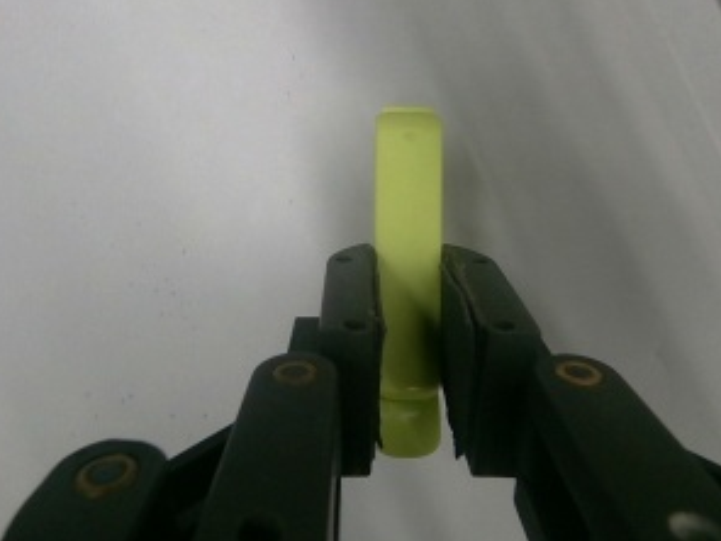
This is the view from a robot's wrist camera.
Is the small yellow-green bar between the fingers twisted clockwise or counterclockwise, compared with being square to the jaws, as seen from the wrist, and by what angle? Counterclockwise by 2 degrees
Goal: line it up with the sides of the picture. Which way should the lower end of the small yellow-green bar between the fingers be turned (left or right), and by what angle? Turn it left by 1 degree
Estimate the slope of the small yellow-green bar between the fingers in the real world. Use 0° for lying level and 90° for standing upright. 7 degrees
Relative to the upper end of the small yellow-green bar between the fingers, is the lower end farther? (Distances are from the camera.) Yes
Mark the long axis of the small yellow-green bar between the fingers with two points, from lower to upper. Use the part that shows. (411, 456) and (407, 107)
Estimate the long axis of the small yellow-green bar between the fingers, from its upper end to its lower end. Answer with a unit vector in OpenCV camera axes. x=0.02, y=0.99, z=0.12
